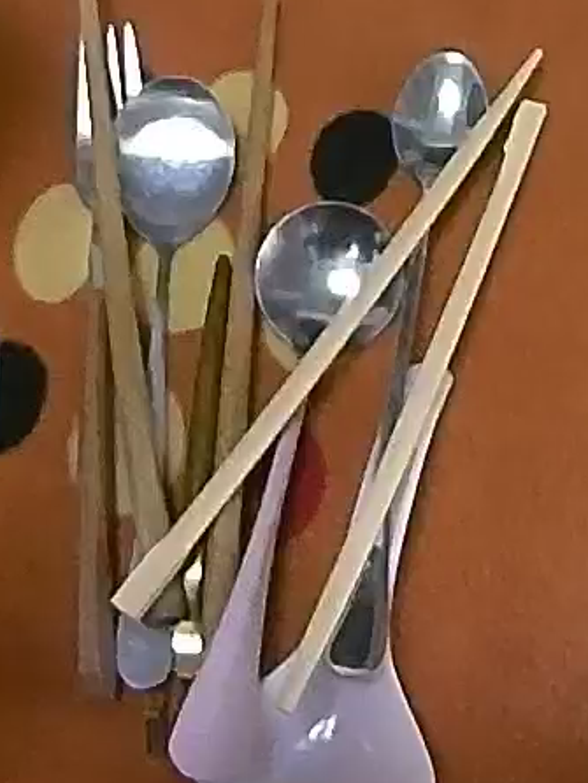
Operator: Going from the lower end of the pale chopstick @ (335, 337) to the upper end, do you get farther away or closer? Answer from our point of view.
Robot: Farther away.
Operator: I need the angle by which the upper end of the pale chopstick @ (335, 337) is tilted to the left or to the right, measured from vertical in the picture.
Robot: To the right by 37°.
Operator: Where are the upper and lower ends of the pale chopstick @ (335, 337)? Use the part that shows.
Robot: (540, 52) and (122, 613)
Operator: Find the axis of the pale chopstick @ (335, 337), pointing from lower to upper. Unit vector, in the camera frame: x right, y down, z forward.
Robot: (0.57, -0.76, 0.31)
